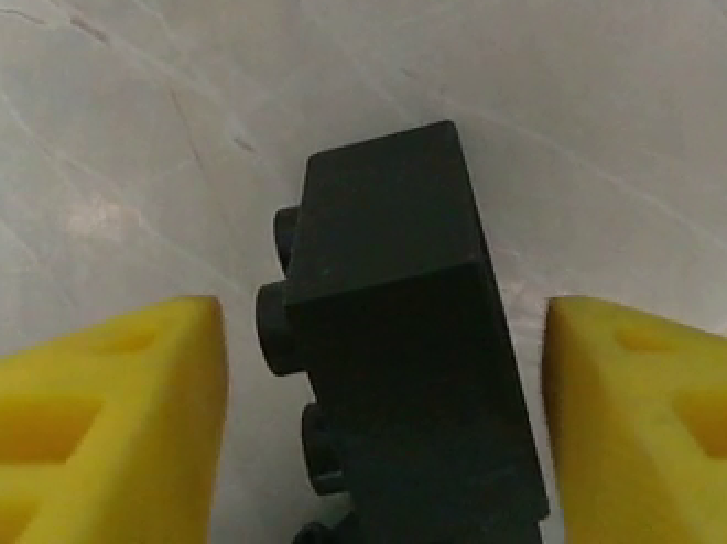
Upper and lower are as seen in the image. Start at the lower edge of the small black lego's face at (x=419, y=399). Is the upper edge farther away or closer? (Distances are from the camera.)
closer
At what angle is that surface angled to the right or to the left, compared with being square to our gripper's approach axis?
left by 2 degrees
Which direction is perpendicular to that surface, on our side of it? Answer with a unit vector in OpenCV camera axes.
x=-0.04, y=0.55, z=-0.83
